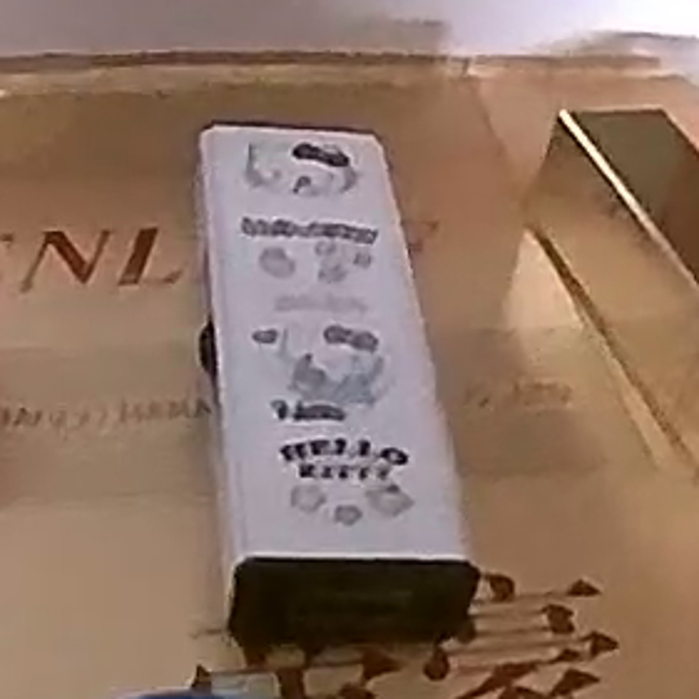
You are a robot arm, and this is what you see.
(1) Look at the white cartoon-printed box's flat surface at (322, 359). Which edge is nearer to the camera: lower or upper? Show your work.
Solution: Normal (right, down, forward): [0.16, -0.74, -0.65]
Result: lower
